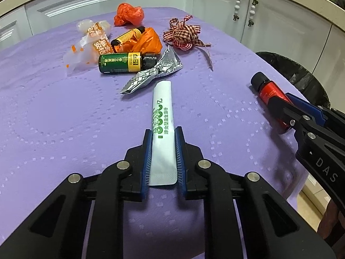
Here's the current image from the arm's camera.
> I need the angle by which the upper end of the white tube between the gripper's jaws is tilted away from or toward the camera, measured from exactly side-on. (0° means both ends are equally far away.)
31° away from the camera.
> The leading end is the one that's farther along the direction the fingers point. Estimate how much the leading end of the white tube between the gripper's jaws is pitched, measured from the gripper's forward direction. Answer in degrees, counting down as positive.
-33
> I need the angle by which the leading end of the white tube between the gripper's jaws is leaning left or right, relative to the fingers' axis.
1° left.
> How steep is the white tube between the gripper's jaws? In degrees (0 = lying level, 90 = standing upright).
5°.
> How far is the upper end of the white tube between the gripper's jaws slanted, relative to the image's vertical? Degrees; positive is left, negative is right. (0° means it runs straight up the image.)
2
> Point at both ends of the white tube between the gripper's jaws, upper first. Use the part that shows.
(161, 80) and (164, 185)
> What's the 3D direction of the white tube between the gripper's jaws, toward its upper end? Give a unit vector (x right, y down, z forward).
[-0.06, -0.88, 0.48]
